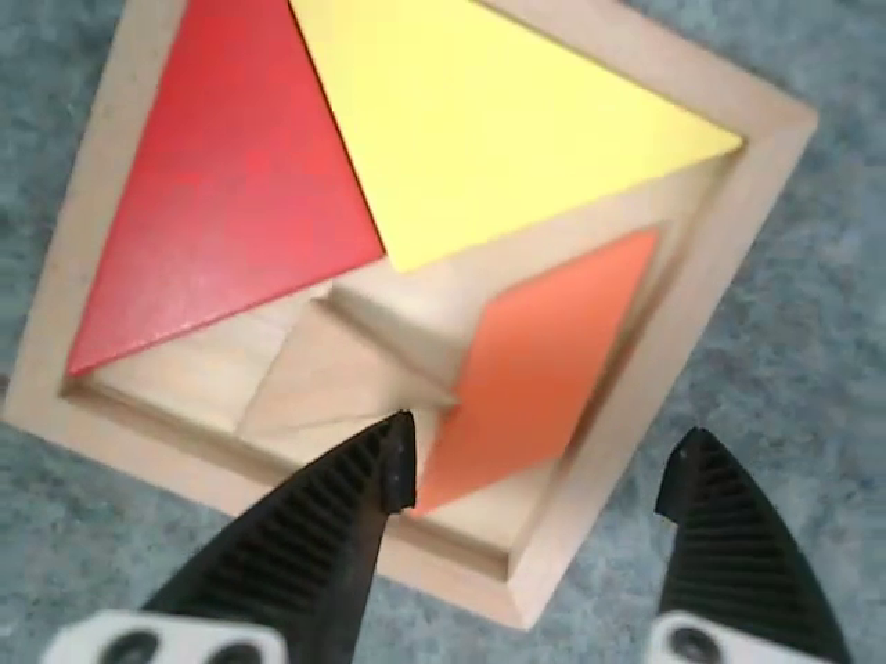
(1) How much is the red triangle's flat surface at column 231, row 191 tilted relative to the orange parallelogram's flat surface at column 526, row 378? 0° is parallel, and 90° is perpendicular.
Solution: 2 degrees.
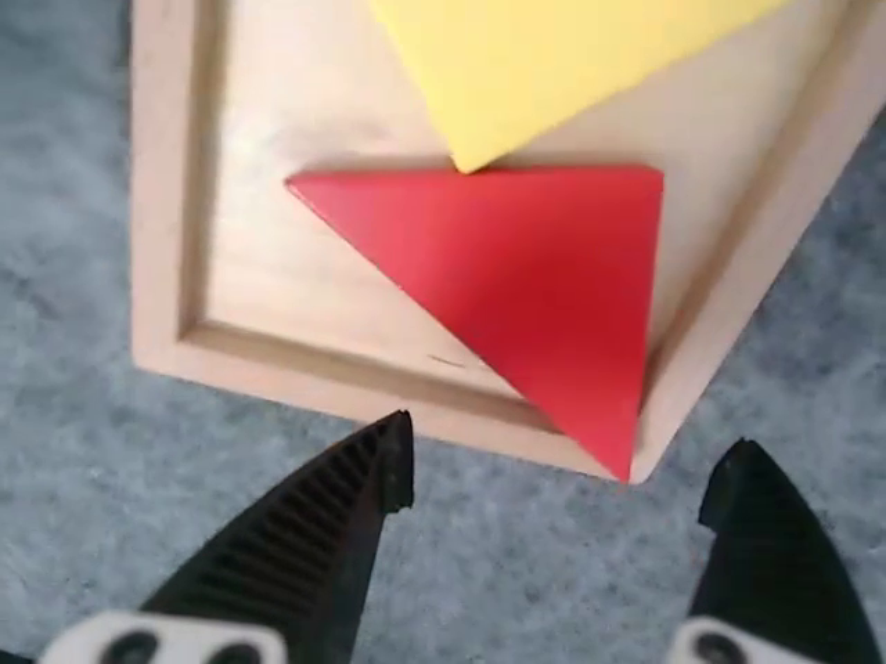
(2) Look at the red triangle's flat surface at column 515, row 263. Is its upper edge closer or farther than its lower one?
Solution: Closer.
